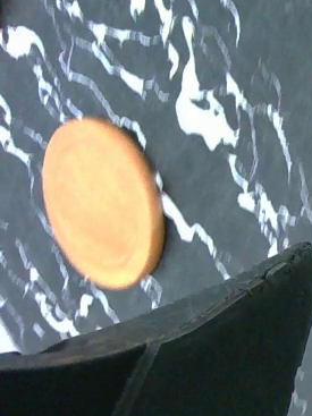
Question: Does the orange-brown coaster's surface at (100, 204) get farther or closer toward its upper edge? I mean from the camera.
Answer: Closer

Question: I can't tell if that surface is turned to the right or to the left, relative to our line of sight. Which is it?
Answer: Left

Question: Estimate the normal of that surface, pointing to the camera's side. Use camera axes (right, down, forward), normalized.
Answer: [-0.81, 0.20, -0.56]

